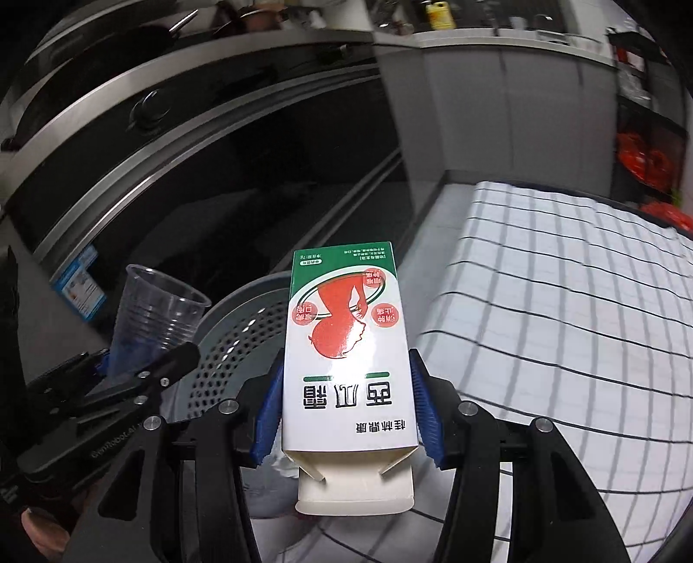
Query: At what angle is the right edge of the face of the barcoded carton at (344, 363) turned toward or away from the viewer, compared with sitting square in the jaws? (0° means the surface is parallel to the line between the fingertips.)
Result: 6 degrees toward the viewer.
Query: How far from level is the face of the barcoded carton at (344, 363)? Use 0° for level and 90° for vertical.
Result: 15 degrees.
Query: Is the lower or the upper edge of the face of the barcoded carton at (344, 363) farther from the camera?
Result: The upper edge.
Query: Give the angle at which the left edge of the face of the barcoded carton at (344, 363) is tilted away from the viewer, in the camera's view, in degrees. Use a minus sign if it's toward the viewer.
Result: 7
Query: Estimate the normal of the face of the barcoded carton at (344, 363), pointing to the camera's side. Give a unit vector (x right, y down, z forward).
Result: [-0.11, -0.58, -0.81]
